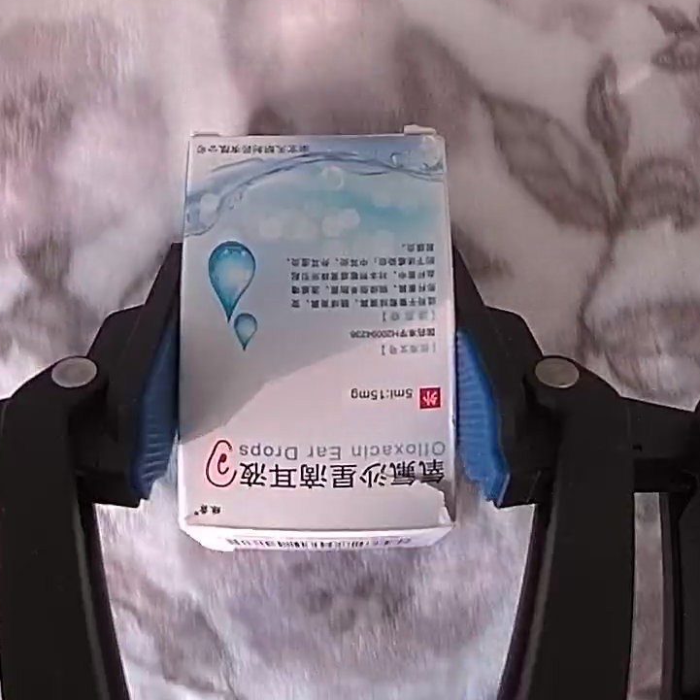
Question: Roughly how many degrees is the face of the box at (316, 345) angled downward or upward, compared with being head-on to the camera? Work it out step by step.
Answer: Normal (right, down, forward): [0.04, -0.03, -1.00]
Result: 2 degrees upward

